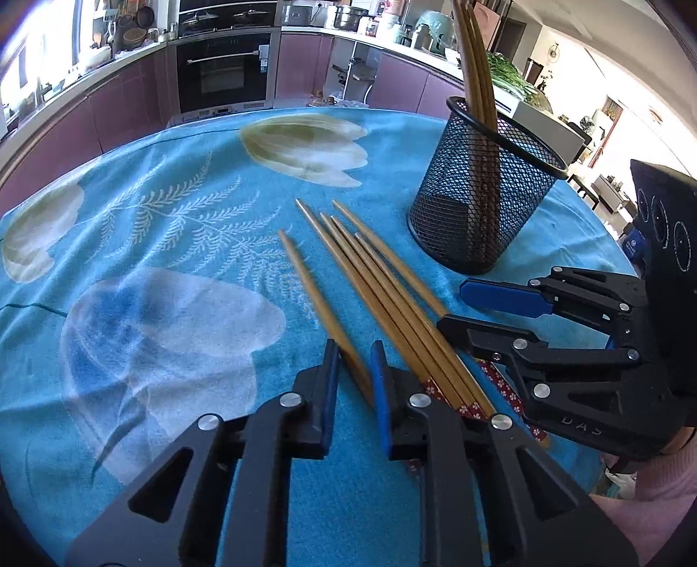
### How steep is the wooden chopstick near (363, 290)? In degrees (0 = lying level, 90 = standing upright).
2°

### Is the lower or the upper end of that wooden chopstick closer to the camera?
the lower end

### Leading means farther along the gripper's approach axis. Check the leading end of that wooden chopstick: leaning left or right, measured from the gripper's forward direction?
left

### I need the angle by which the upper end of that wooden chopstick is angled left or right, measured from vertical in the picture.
left by 35°

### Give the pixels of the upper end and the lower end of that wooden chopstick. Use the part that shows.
(297, 198) and (427, 382)

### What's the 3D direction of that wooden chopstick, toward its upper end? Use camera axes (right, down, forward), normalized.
[-0.51, -0.74, 0.43]

